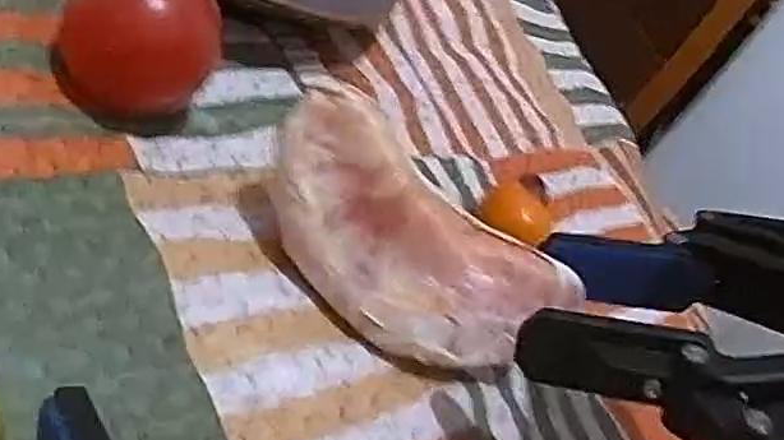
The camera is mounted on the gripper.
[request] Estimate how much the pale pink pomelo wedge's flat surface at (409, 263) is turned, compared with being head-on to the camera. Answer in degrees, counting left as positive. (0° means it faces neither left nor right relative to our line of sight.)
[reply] -10
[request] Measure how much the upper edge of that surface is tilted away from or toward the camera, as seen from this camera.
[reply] 5° toward.
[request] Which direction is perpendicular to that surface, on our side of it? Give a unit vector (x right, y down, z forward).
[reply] x=0.15, y=0.03, z=-0.99
